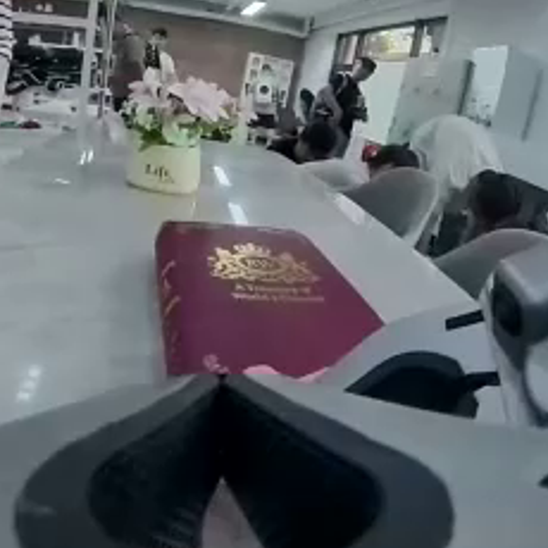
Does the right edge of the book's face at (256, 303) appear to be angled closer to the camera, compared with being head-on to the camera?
no
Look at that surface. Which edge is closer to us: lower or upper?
lower
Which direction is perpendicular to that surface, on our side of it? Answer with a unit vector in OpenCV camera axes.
x=0.23, y=-0.85, z=-0.48
